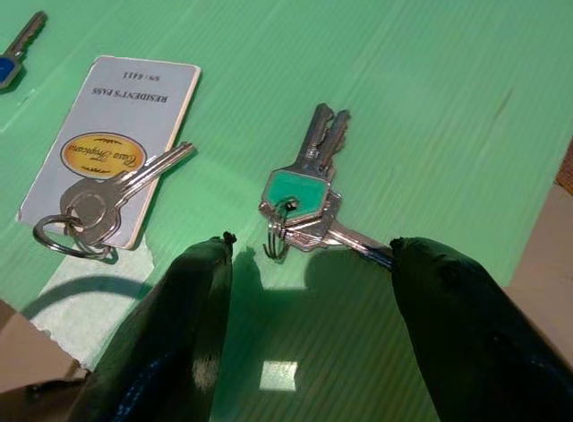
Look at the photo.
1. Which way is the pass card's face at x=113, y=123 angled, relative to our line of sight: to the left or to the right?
left
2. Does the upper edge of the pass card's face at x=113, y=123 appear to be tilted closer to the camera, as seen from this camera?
no
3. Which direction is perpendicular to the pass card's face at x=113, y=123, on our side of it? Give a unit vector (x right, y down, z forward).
x=-0.12, y=-0.36, z=-0.93
